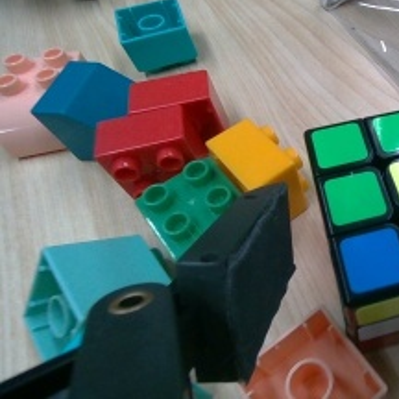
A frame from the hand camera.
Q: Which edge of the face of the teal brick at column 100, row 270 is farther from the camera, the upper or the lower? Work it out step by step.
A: Normal (right, down, forward): x=0.31, y=-0.76, z=-0.57
Result: Upper
